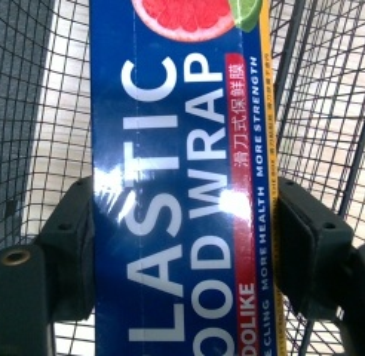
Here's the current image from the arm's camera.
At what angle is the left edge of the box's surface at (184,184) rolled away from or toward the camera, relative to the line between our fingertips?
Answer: 2° away from the camera
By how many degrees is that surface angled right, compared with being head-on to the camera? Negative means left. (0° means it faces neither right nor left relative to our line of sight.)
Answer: 4
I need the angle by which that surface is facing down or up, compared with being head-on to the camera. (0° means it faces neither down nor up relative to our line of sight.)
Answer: 1° down
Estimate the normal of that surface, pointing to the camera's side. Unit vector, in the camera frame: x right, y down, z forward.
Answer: x=0.06, y=0.01, z=-1.00
